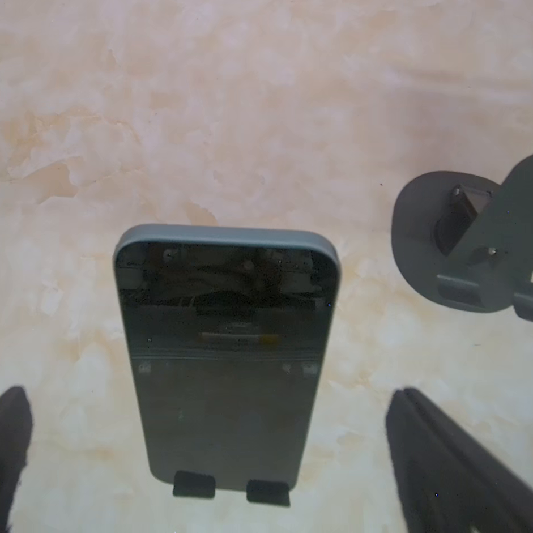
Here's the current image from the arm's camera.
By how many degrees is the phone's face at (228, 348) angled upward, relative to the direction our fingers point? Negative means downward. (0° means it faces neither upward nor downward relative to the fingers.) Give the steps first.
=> Normal (right, down, forward): [0.02, 0.67, -0.74]
Fingers: [-0.14, -0.60, 0.79]
Result: -6
